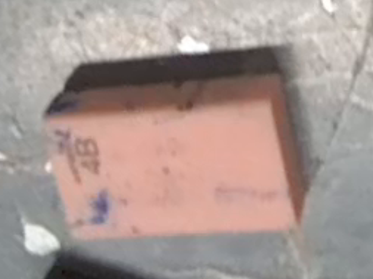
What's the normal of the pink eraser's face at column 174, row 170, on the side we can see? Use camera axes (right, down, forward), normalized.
[-0.29, 0.56, -0.78]

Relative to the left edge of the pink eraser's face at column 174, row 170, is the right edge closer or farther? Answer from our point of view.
Closer.

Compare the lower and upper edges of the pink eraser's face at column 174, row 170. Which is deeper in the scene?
The lower edge.

